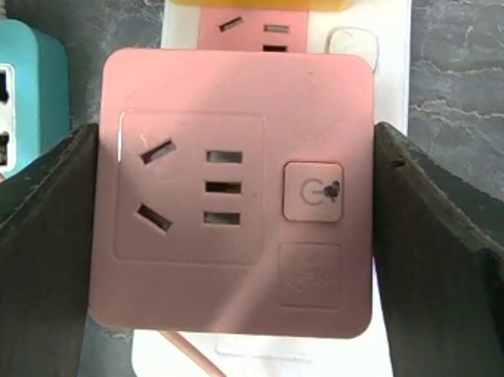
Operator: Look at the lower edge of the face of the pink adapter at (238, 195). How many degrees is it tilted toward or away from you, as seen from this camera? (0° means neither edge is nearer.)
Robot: 3 degrees away
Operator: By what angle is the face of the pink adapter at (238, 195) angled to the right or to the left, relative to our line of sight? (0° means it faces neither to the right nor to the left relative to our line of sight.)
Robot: 1 degree left
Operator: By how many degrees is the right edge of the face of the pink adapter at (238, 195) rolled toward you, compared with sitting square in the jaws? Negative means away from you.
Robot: 1
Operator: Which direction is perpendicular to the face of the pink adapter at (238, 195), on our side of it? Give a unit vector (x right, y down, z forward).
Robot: [-0.01, 0.04, -1.00]
